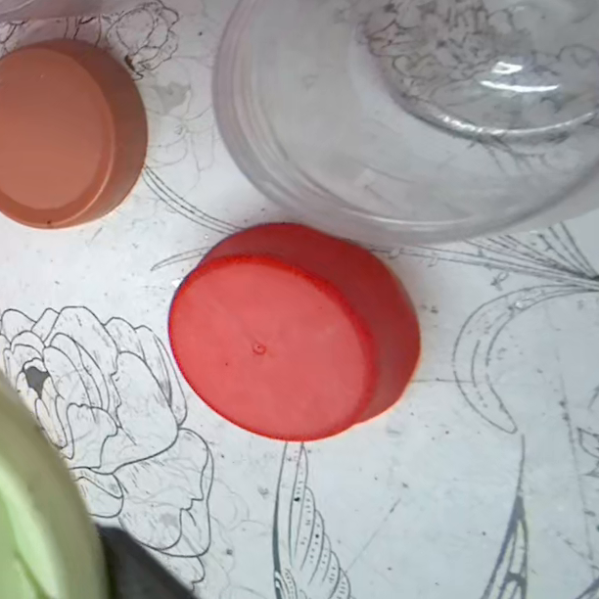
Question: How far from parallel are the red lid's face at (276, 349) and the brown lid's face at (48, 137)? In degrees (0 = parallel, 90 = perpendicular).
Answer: 1°

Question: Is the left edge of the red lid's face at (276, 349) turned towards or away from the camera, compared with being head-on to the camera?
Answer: away

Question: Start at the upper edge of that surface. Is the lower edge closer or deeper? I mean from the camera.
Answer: deeper

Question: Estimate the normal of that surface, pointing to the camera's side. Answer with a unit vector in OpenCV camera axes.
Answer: (-0.28, 0.27, -0.92)

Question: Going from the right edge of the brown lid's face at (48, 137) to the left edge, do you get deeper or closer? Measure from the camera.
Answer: deeper

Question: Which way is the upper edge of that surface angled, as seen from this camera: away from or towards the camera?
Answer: towards

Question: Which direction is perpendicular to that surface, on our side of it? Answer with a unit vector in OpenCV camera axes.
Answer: (-0.27, 0.28, -0.92)

